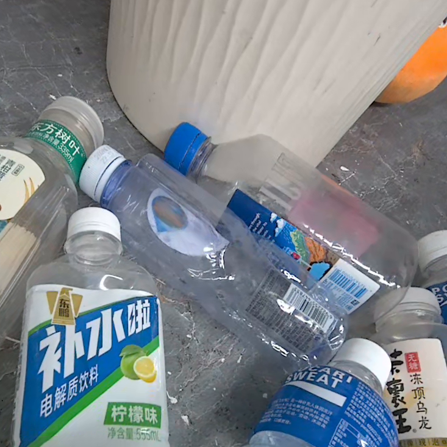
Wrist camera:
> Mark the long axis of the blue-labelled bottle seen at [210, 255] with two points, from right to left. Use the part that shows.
[331, 356] and [90, 155]
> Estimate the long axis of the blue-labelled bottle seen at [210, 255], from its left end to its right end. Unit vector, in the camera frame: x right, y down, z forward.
x=0.79, y=0.61, z=-0.08
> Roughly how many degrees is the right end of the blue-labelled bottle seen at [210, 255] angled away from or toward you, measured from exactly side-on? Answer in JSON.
{"direction": "toward", "degrees": 4}
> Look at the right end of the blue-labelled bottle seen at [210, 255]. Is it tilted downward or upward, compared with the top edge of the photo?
down
